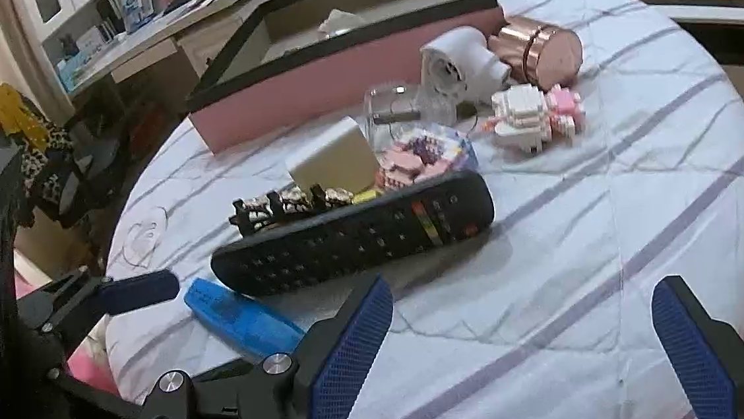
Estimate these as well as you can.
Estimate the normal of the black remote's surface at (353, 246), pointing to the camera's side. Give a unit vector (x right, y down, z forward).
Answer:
x=-0.06, y=0.59, z=-0.80
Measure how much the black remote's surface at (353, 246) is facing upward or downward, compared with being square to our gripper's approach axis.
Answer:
18° downward
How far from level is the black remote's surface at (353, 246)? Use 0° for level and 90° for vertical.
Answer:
79°
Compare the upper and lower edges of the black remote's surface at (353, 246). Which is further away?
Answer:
the lower edge
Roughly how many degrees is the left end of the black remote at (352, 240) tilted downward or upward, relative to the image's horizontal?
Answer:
17° downward
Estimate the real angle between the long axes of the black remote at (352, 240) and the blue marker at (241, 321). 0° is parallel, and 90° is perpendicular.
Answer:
29°
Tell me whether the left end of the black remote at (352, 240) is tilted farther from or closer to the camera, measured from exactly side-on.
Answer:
farther from the camera
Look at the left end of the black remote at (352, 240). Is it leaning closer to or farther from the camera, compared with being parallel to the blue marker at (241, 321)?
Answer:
closer to the camera
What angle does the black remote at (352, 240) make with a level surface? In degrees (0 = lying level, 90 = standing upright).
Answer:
2°
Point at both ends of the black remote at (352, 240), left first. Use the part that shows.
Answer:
(215, 280) and (491, 197)
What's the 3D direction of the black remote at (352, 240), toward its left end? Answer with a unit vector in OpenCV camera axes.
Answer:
x=-0.92, y=0.29, z=0.27
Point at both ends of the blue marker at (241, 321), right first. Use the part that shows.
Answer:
(299, 349) and (186, 290)
